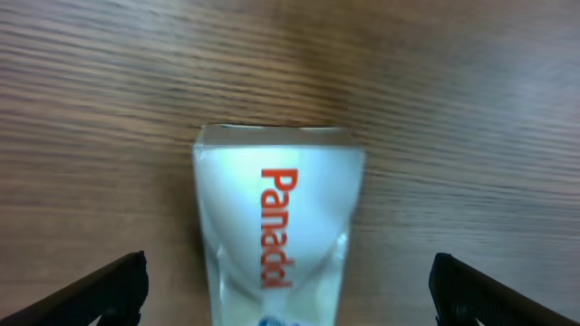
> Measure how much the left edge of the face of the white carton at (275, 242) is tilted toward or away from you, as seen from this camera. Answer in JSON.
{"direction": "toward", "degrees": 2}
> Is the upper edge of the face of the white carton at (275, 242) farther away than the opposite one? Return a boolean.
False
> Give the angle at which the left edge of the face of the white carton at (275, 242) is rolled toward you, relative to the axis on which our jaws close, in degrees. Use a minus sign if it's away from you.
4
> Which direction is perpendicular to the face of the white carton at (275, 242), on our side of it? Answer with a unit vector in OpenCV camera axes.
(0.06, 0.42, -0.91)
